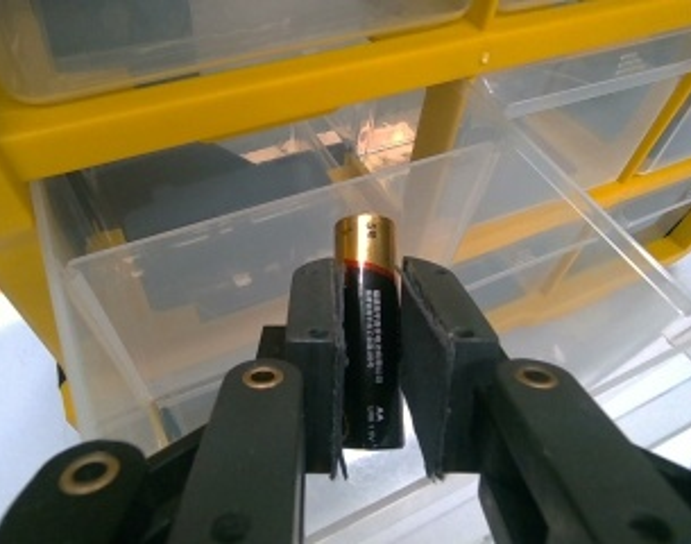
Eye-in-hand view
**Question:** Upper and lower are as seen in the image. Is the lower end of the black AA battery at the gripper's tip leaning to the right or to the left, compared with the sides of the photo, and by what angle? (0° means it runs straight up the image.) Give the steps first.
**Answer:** Ends: lower column 377, row 447; upper column 369, row 213
Result: right by 2°

